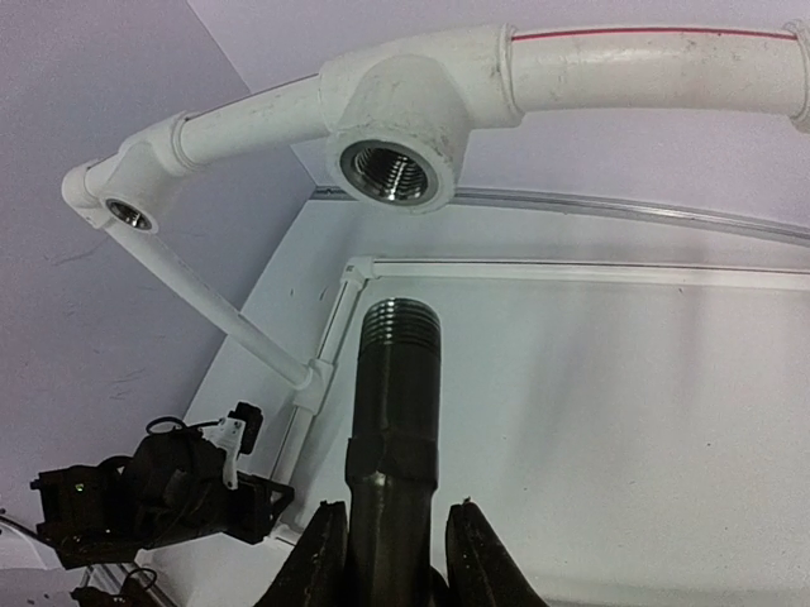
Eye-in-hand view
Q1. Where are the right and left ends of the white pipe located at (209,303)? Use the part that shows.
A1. (308,382) and (114,218)

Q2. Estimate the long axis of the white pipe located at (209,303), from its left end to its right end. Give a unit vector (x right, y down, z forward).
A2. (0.28, 0.50, 0.82)

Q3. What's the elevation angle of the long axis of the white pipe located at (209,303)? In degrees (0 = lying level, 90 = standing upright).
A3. 85 degrees

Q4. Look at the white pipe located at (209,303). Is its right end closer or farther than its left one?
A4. farther

